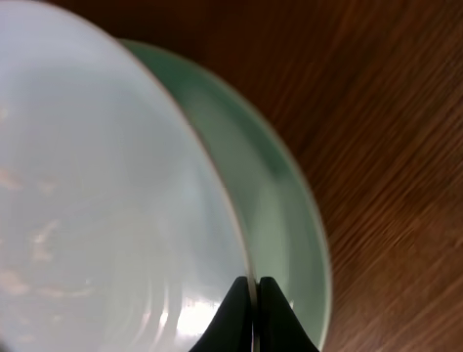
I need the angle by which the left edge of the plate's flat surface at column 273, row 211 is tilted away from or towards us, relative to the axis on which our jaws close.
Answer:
Away by 9°.
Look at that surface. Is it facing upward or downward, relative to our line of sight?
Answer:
Down.
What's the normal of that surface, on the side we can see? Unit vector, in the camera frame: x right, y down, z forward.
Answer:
[-0.24, 0.14, -0.96]
